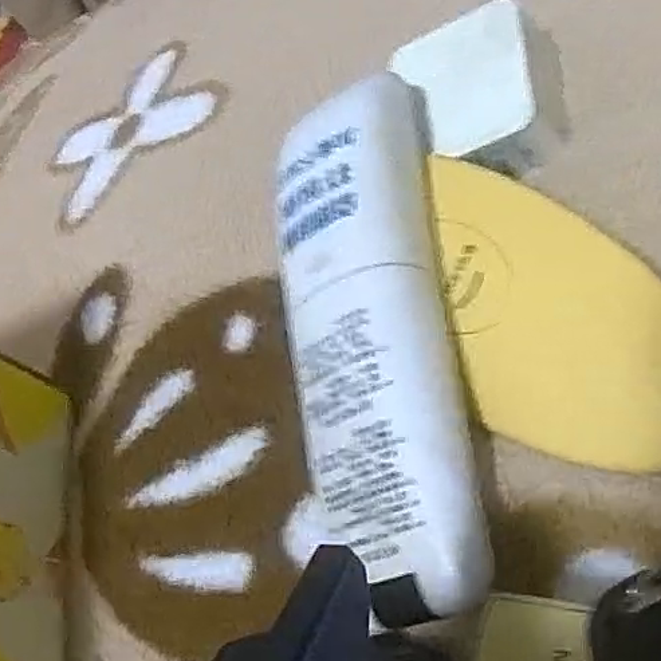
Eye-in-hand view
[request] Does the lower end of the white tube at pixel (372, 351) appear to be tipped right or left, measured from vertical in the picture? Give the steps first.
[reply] Ends: lower (424, 621); upper (334, 80)
Result: right
